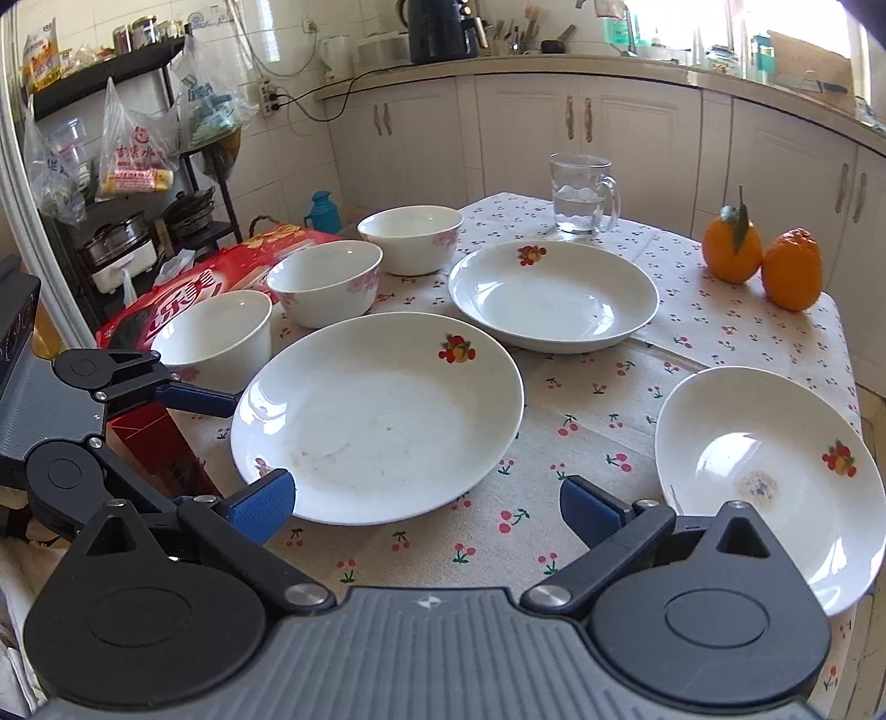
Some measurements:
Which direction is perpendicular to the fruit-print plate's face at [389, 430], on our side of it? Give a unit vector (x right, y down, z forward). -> x=-0.06, y=-0.78, z=-0.63
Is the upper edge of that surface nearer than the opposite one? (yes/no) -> no
